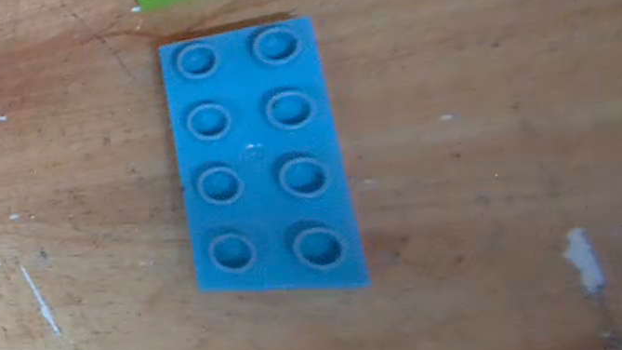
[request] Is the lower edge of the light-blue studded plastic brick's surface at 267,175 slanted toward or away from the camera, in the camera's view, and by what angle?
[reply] 12 degrees toward the camera
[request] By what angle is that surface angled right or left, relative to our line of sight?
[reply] 4 degrees right
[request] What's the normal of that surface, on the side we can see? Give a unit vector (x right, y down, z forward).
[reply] (0.11, -0.21, -0.97)
